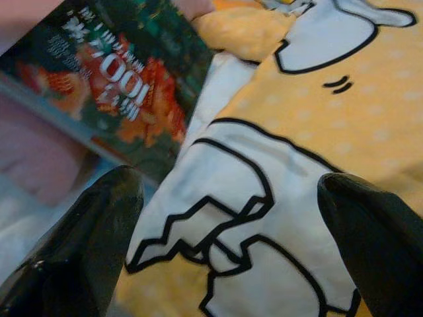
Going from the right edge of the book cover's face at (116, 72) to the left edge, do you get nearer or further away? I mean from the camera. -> nearer
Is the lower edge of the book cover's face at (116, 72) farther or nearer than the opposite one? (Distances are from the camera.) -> nearer
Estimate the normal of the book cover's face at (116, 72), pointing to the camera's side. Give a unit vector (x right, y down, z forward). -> x=0.79, y=-0.21, z=-0.58
